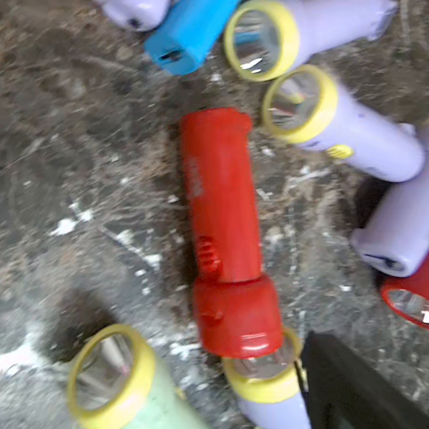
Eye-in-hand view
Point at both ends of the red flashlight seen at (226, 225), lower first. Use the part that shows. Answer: (242, 358) and (212, 108)
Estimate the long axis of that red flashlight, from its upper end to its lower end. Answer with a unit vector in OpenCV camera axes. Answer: [0.09, 0.99, 0.11]
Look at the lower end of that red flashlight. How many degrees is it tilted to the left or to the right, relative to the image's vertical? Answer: right by 7 degrees
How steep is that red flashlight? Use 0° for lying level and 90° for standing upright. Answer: 4 degrees
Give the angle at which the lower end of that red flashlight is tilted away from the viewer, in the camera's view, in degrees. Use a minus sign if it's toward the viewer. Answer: 8
